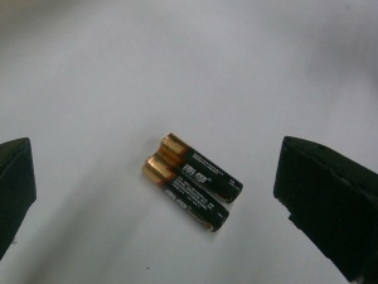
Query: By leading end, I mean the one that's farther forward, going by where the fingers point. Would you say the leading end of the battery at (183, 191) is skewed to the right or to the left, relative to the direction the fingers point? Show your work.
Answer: Ends: left (147, 161); right (222, 224)
Axis, right to left (right, down, forward): (-0.79, -0.61, 0.08)
Fingers: (-0.21, -0.33, 0.92)
Result: Left
